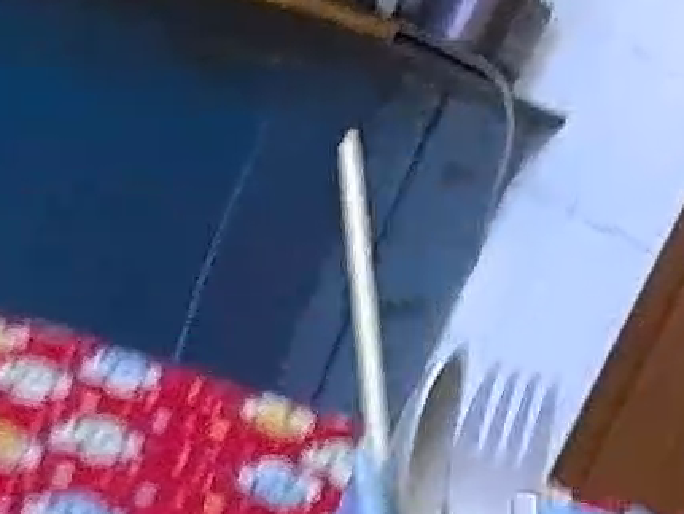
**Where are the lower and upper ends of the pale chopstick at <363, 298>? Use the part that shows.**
<380, 467> and <349, 129>

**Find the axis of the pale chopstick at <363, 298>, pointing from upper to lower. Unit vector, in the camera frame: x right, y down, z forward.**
(0.08, 0.84, -0.53)

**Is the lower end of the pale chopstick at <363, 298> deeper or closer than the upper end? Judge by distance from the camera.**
closer

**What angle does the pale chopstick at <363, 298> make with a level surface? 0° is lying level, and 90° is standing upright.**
38 degrees

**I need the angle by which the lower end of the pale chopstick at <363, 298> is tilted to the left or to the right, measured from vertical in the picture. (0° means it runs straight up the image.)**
5 degrees right

